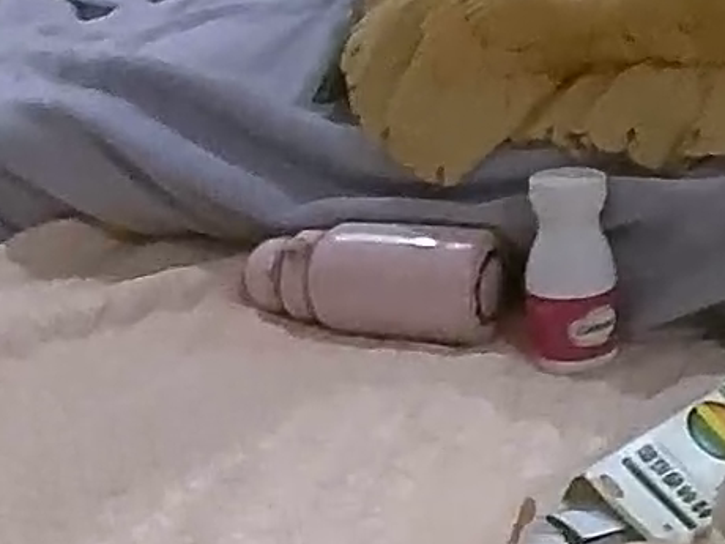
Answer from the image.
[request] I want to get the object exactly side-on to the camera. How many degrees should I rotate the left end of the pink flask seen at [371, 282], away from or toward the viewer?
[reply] turn it 30 degrees toward the viewer
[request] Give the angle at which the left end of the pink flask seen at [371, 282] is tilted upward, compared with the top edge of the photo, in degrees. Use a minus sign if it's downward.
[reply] 4
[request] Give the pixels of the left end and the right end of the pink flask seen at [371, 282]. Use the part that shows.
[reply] [241, 274] and [502, 294]
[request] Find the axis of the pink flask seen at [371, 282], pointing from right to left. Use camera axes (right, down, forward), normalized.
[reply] [-0.86, -0.08, 0.50]
